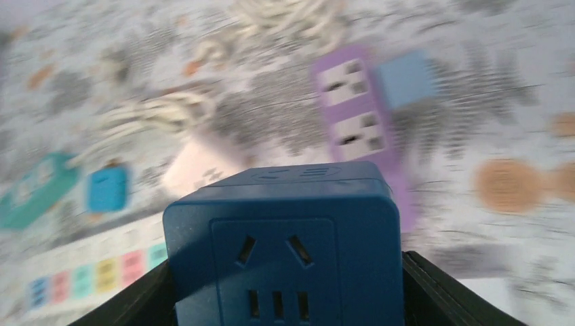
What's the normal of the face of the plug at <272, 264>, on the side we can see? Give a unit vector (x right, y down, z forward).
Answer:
(-0.19, 0.15, -0.97)
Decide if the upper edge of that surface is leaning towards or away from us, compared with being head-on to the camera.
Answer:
Towards
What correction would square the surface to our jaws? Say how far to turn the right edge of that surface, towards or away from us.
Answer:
Turn it 9 degrees away from us
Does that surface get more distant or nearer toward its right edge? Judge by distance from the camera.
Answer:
Nearer
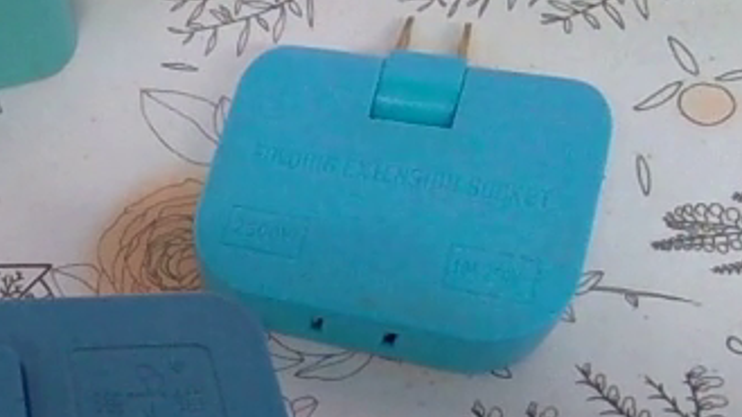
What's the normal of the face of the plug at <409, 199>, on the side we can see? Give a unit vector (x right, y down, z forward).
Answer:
(0.08, -0.49, -0.87)
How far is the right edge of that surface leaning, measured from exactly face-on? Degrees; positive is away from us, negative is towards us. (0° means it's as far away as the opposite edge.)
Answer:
8
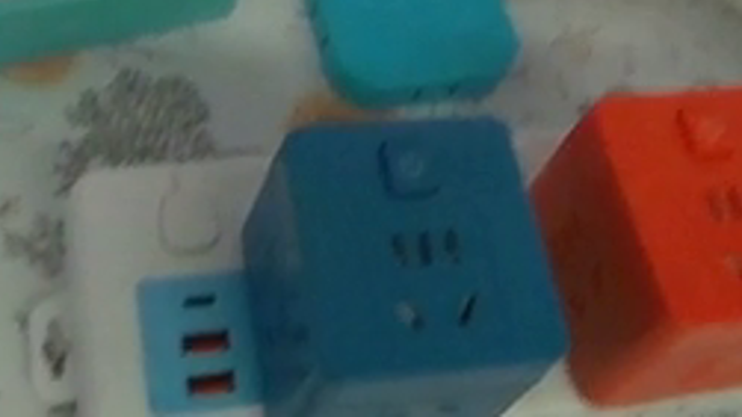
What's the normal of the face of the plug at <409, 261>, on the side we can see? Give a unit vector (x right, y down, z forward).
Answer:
(0.23, -0.39, -0.89)
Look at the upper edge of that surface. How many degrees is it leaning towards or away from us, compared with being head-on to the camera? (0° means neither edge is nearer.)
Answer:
22 degrees away
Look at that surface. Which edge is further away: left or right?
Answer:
Right
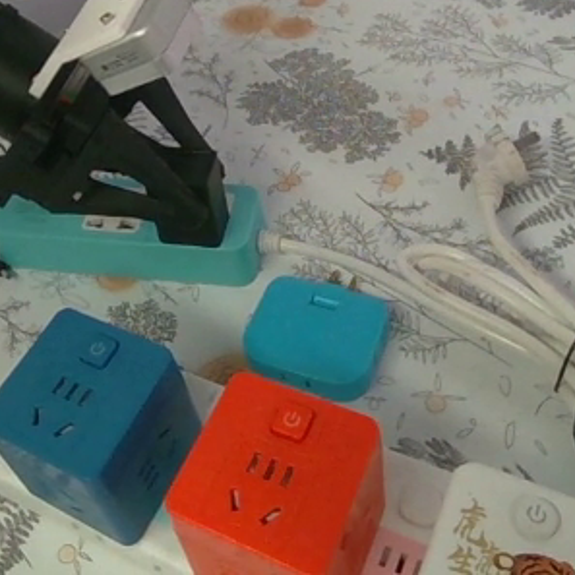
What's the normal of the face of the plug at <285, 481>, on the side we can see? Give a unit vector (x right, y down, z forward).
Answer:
(-0.10, -0.61, -0.79)
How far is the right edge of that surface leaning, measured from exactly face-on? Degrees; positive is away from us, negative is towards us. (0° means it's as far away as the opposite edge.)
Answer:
-7
